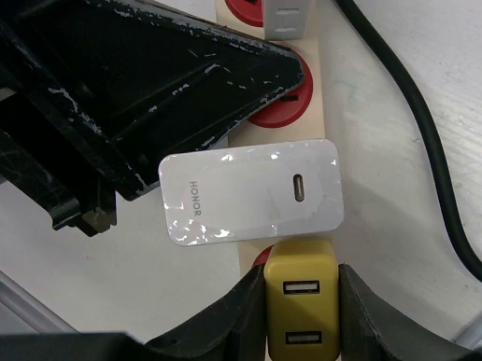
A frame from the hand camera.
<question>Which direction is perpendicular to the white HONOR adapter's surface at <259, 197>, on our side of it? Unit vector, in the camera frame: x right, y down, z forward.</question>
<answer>[-0.19, 0.01, -0.98]</answer>
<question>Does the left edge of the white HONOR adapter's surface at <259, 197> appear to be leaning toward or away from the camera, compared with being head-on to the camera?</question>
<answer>away</answer>
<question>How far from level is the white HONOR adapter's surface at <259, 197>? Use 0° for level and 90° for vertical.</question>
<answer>16 degrees</answer>
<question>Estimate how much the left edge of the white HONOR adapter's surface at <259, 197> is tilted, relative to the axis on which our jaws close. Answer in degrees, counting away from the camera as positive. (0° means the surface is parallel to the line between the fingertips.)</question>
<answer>1</answer>
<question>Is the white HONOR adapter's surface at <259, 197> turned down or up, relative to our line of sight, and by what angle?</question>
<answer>3 degrees down</answer>
